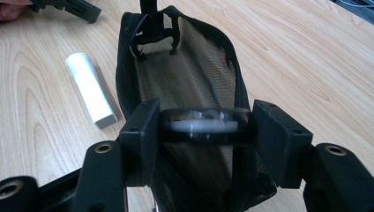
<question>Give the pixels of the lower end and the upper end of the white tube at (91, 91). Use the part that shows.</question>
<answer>(107, 126) and (75, 53)</answer>
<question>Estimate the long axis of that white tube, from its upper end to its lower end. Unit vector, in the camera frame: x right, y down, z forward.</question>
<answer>(0.52, 0.76, -0.39)</answer>
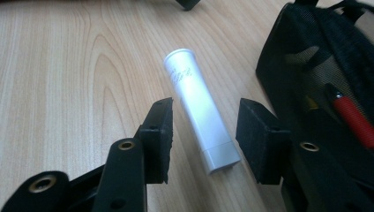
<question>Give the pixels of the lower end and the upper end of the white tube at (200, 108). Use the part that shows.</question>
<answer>(225, 167) and (176, 50)</answer>
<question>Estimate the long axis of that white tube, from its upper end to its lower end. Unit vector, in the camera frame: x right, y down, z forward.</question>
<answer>(0.32, 0.84, -0.43)</answer>
